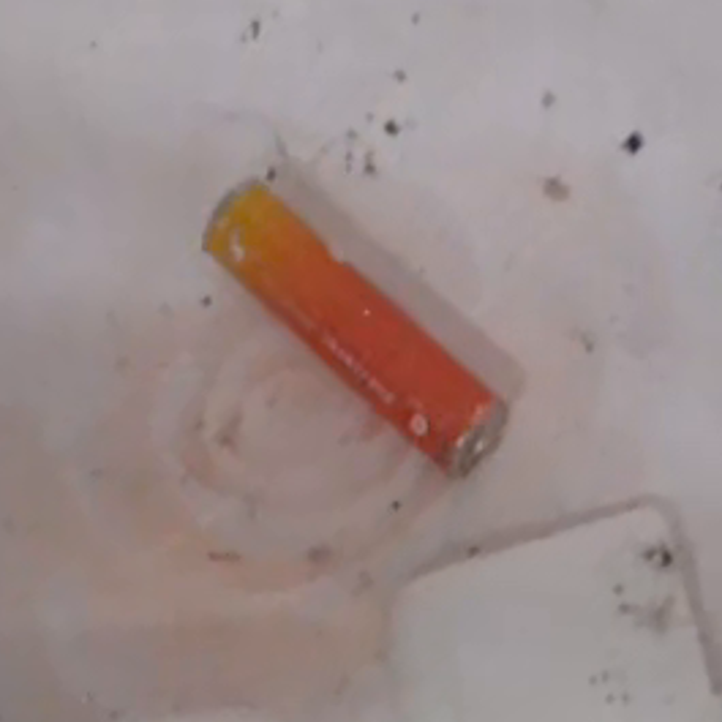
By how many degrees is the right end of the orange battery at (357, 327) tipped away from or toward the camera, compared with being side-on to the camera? 20° toward.
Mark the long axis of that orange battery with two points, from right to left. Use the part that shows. (490, 448) and (220, 203)
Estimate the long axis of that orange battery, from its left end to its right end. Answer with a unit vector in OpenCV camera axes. x=0.72, y=0.60, z=-0.34
